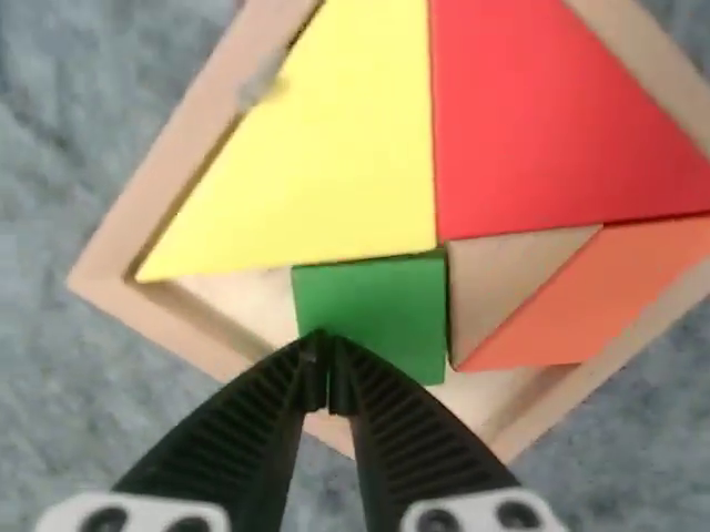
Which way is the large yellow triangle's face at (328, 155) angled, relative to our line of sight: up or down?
Down.

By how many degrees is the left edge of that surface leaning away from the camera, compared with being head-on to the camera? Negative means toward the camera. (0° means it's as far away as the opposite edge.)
3

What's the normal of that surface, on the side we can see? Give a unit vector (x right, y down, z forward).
(-0.01, 0.37, -0.93)

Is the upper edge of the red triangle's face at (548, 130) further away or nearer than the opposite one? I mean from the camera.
Nearer.

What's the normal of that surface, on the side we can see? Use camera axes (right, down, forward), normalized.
(0.03, 0.38, -0.93)

